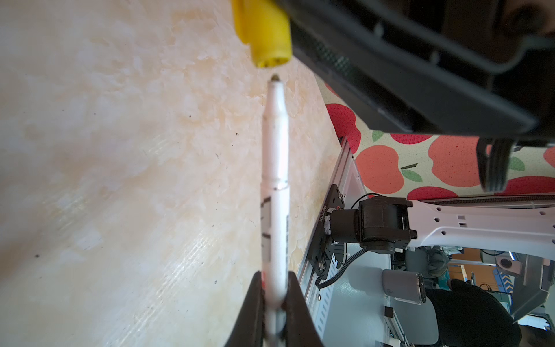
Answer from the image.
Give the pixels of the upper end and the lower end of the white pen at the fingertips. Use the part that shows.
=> 276,74 and 273,345
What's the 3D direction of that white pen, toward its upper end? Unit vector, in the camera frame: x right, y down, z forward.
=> [0.01, -0.97, -0.23]
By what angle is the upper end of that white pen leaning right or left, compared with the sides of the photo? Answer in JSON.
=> {"direction": "right", "degrees": 1}
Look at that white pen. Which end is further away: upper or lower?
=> lower
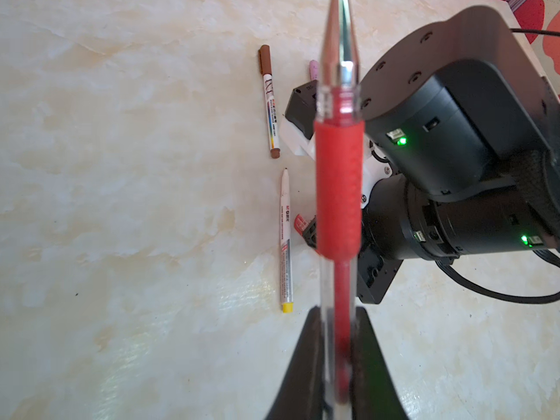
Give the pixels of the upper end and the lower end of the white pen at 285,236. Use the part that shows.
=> 284,168 and 286,313
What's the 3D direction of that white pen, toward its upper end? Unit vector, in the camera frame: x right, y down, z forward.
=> [-0.02, -0.96, 0.28]
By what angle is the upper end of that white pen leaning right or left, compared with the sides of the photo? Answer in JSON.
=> {"direction": "left", "degrees": 1}
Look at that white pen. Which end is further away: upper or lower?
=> upper
